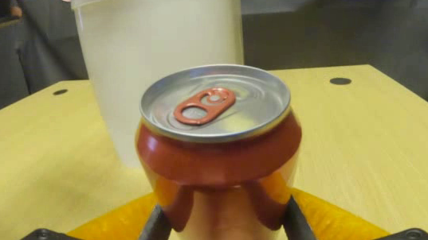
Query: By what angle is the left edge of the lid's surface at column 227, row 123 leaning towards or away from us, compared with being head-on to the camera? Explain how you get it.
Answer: Normal (right, down, forward): (-0.08, -0.74, -0.67)
Result: 4° away from us
